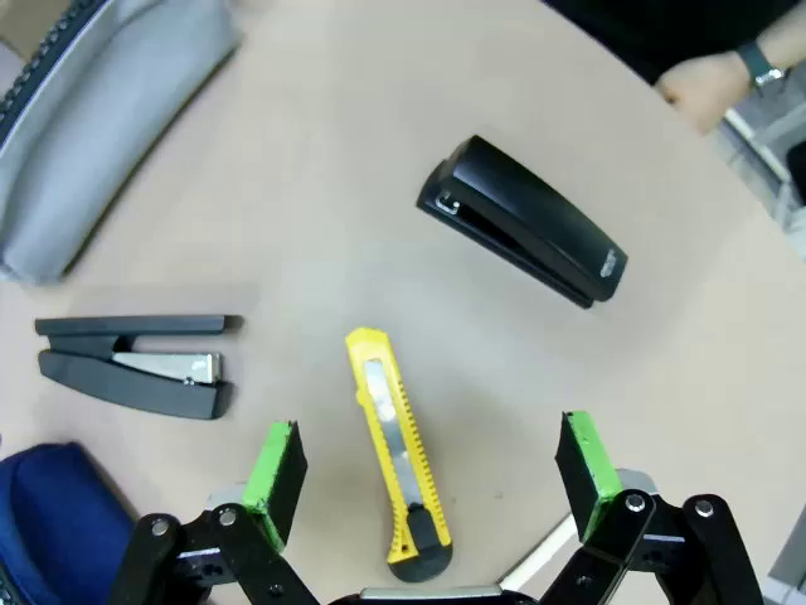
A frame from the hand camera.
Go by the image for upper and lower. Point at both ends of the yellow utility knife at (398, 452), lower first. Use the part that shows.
(434, 577) and (365, 326)

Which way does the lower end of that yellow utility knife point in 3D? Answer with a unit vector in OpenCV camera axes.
x=0.25, y=0.96, z=-0.11

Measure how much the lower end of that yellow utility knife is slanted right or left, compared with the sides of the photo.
15° right

